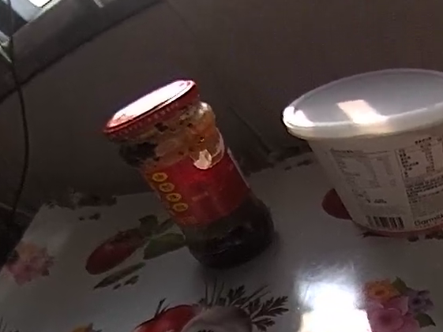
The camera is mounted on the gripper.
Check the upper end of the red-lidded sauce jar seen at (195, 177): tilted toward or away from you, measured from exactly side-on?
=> Toward me
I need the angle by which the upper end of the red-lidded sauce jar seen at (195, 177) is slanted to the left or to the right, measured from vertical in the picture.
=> 31 deg to the left
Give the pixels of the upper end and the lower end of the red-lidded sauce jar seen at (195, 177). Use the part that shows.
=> (144, 94) and (243, 262)
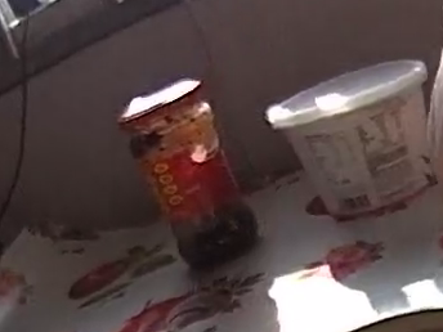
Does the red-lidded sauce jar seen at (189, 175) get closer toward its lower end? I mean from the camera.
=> No
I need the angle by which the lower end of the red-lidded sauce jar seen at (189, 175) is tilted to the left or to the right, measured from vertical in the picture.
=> 23 deg to the right
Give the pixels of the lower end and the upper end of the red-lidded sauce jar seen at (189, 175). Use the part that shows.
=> (226, 261) and (154, 89)
